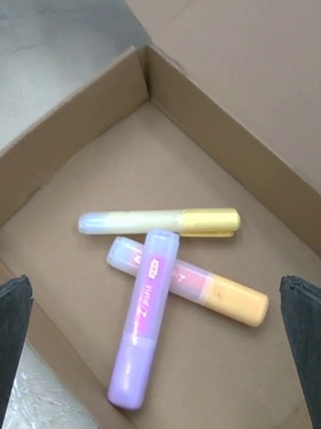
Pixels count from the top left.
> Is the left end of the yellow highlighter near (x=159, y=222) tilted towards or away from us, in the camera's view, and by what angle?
Away from us by 5°.
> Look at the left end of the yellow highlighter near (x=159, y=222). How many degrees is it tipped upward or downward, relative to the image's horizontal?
0°.
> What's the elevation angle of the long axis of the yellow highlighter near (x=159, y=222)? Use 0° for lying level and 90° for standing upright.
2°.
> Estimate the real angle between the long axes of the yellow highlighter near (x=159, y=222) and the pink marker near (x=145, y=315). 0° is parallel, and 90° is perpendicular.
78°.
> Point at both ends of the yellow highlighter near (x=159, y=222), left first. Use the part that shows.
(x=78, y=221) and (x=239, y=223)
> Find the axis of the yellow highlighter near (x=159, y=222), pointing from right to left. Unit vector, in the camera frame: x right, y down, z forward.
[-1.00, -0.01, 0.08]
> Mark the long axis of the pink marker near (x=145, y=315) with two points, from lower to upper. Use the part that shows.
(x=123, y=407) and (x=164, y=231)
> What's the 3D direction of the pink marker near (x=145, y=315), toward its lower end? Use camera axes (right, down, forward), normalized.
[-0.23, 0.95, -0.19]
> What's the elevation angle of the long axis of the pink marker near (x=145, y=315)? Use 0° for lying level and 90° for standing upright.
9°.
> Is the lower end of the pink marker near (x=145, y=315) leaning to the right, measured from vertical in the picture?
Nope.
